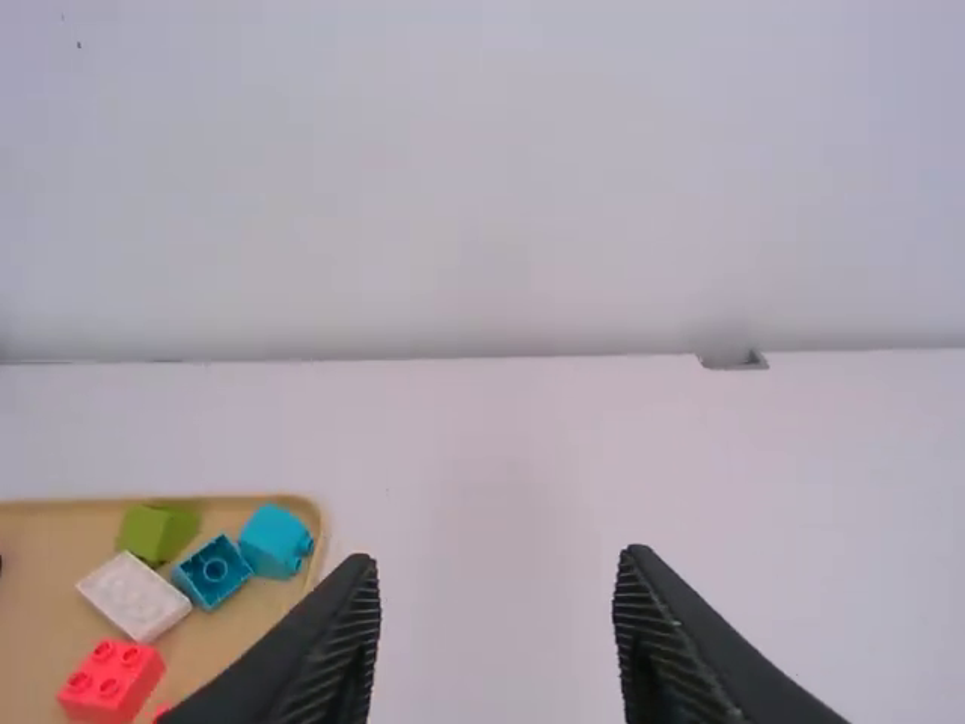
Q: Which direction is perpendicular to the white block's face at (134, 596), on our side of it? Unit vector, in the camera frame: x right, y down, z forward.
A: (0.02, -0.86, -0.52)
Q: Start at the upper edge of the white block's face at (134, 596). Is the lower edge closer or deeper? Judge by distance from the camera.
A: Closer.
